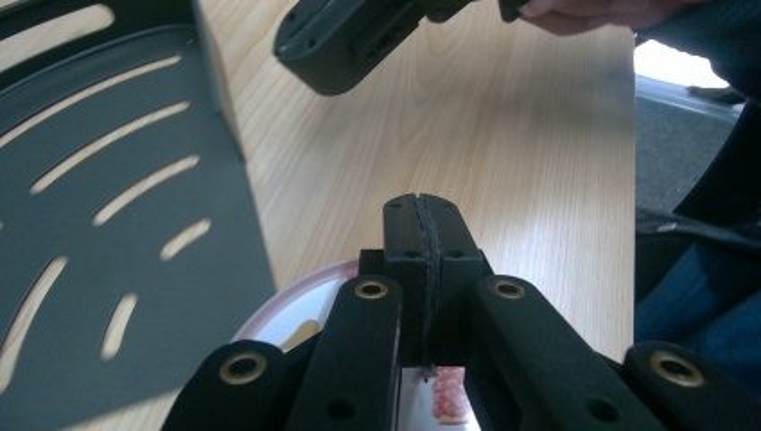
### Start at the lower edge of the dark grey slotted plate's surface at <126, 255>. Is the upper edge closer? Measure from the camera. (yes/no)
no

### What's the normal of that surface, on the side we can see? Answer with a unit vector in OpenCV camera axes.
[0.03, -0.46, -0.89]

